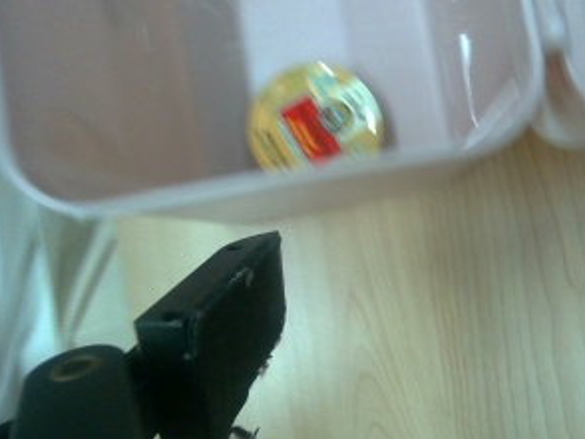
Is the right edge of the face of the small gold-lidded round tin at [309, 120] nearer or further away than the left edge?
Nearer

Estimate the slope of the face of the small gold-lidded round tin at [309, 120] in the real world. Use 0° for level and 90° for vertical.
3 degrees

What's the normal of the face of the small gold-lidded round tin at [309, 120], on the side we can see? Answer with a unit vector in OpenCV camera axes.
x=-0.26, y=-0.06, z=-0.96

